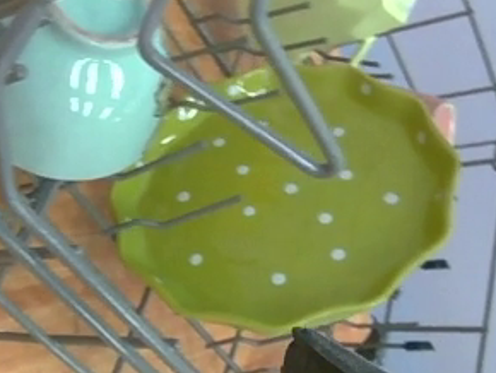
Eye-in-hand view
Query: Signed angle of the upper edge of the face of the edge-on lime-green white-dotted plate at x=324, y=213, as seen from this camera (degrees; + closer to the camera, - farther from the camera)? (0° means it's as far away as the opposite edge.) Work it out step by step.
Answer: Normal (right, down, forward): (-0.10, -0.51, -0.86)
Result: -28
